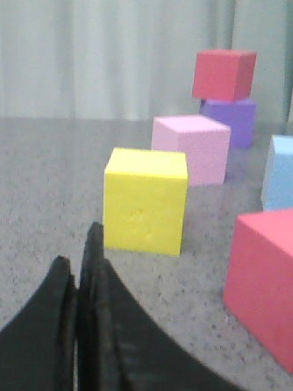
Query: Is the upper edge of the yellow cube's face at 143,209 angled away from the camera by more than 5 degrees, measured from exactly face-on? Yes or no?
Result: no
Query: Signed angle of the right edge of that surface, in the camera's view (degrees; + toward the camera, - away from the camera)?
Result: 4
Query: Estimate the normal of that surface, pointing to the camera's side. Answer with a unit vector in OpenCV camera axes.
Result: x=-0.06, y=0.35, z=-0.93
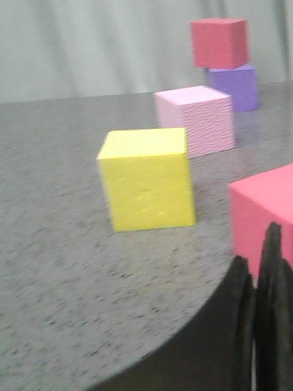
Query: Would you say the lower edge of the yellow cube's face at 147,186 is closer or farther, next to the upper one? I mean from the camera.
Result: farther
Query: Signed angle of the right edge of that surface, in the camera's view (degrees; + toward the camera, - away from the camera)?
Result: 5
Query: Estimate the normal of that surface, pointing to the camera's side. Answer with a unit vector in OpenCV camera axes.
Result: x=-0.08, y=0.45, z=-0.89
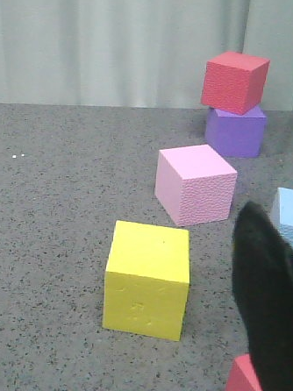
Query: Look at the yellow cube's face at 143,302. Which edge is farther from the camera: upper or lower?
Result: the lower edge
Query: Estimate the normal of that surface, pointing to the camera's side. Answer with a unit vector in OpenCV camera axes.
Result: x=-0.08, y=0.56, z=-0.83
